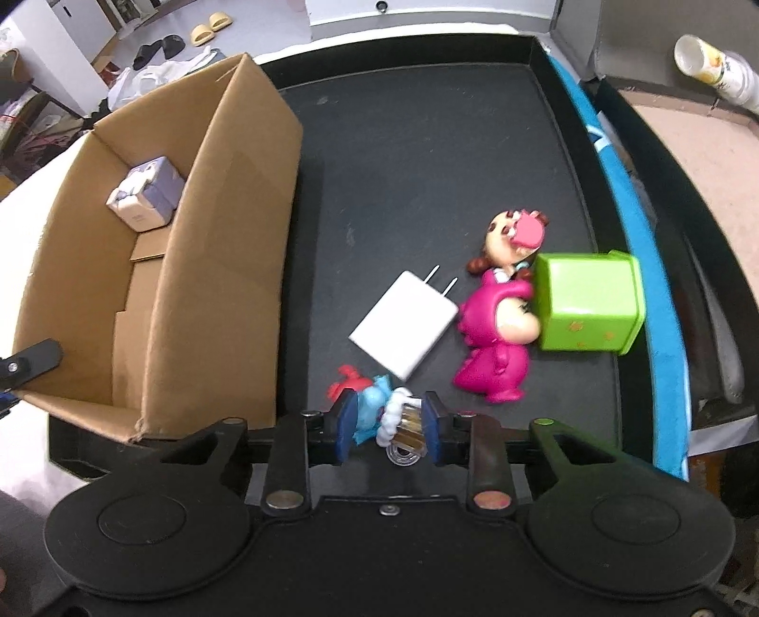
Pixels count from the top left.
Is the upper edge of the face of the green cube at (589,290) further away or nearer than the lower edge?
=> further away
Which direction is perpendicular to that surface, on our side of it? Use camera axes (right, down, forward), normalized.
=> [-0.26, -0.24, -0.94]
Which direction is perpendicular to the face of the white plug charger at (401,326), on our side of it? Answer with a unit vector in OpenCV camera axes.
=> [-0.11, -0.29, -0.95]
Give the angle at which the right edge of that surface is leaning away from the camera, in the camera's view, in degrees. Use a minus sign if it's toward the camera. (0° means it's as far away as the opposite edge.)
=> -3
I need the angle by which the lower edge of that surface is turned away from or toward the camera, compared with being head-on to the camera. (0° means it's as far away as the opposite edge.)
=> toward by 14 degrees
